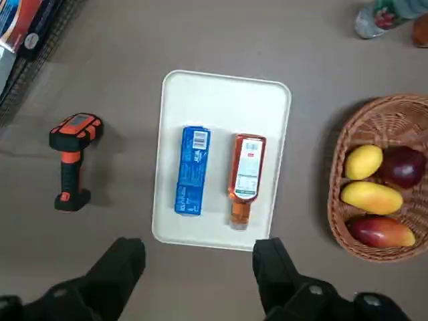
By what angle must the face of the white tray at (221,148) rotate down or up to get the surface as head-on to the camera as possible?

turn it 7 degrees up

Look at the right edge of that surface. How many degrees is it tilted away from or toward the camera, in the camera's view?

2 degrees away from the camera

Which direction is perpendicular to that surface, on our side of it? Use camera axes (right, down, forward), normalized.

x=0.00, y=0.17, z=-0.99

